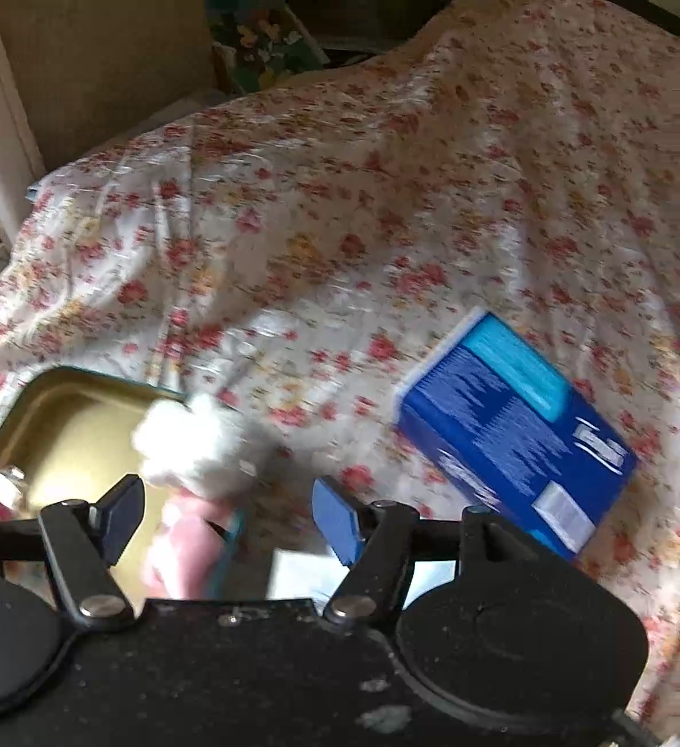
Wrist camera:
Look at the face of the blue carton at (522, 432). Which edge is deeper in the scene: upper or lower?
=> The upper edge
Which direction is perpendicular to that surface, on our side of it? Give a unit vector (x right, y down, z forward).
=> [-0.04, -0.46, -0.89]
